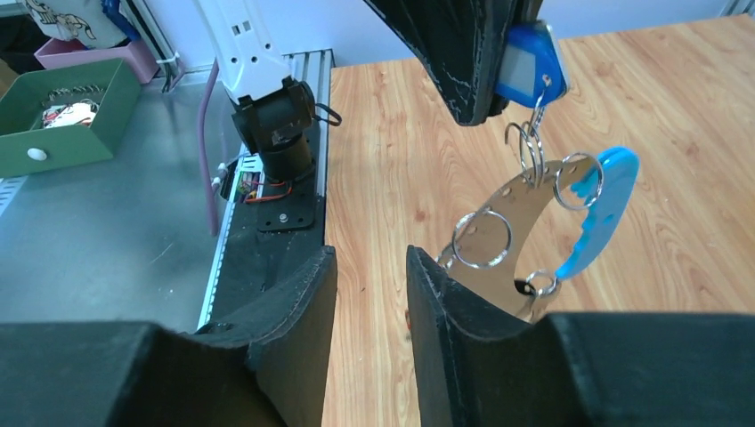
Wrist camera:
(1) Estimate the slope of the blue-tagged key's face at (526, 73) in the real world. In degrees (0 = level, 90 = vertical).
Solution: 87 degrees
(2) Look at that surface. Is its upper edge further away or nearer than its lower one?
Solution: Nearer
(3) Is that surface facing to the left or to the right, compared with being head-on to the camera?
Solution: Left
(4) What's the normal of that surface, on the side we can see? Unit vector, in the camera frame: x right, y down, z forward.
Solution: x=-0.77, y=0.58, z=-0.27
